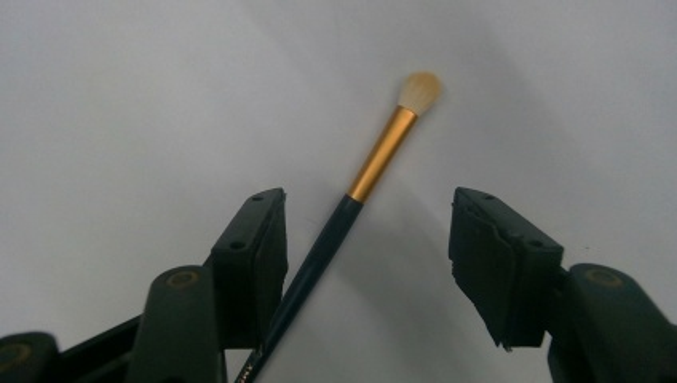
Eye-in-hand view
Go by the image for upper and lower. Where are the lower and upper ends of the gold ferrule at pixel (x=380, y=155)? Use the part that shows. (x=354, y=199) and (x=408, y=109)
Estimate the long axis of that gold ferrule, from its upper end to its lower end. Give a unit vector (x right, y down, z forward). (-0.50, 0.86, 0.11)
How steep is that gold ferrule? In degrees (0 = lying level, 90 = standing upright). 1°
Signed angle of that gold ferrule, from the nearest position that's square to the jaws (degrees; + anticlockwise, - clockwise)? -30
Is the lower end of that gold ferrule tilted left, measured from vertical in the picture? Yes
